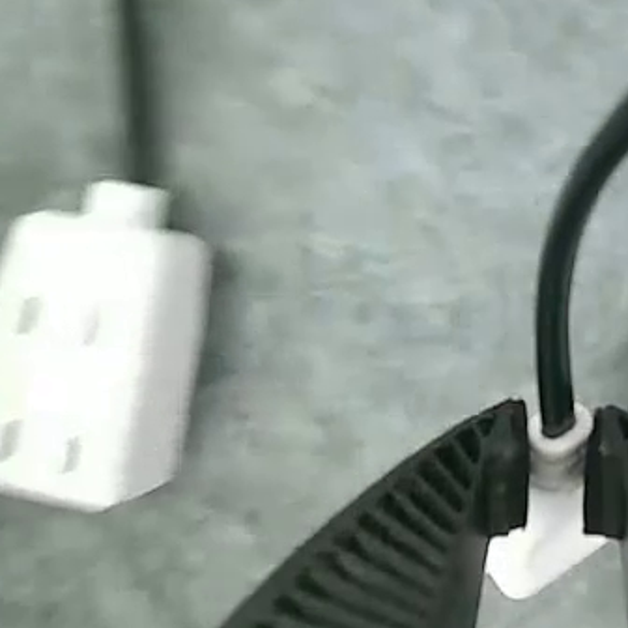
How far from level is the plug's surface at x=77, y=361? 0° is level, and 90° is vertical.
10°

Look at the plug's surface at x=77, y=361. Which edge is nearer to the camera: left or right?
Right

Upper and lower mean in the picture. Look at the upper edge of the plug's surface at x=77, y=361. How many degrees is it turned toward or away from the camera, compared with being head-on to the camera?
Toward by 5°

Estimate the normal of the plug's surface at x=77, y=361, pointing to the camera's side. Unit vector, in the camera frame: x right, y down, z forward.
x=-0.27, y=0.03, z=-0.96

